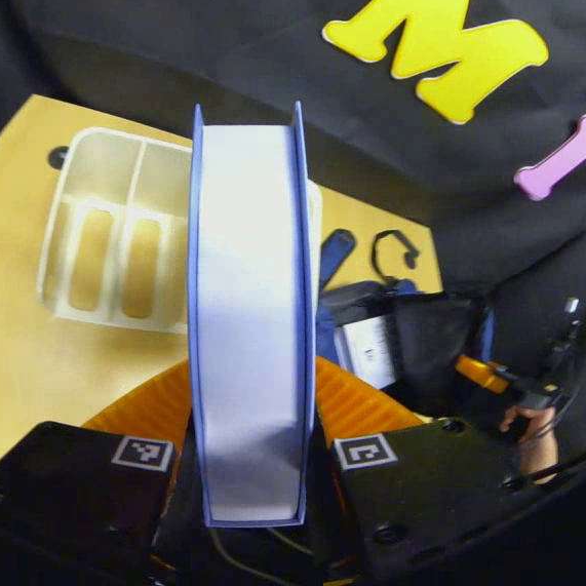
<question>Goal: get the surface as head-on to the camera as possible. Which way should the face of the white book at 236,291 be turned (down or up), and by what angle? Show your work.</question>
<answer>Normal (right, down, forward): [0.16, -0.02, -0.99]
Result: turn it down by 1 deg</answer>
